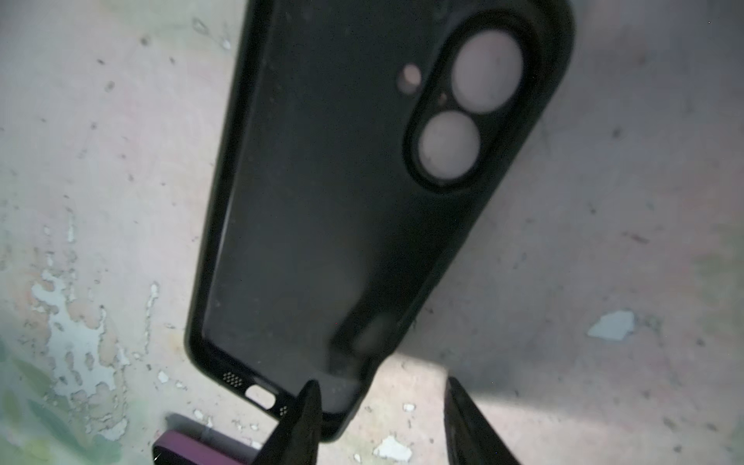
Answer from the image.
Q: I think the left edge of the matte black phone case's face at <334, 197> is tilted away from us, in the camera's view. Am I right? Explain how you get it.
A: Normal (right, down, forward): [-0.25, 0.31, -0.92]
Result: Yep
